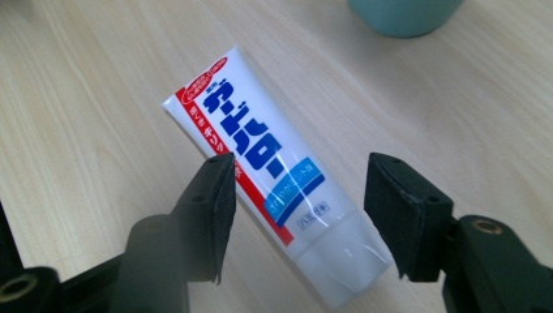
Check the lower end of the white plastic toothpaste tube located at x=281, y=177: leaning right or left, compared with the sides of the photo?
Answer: right
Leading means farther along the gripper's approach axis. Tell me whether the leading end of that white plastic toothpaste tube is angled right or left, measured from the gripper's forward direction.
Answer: left
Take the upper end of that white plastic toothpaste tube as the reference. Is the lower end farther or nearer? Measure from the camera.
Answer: nearer
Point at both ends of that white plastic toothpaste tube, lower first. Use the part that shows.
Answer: x=366, y=287 and x=200, y=74
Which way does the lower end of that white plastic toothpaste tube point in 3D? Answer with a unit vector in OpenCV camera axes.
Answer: [0.56, 0.70, -0.43]
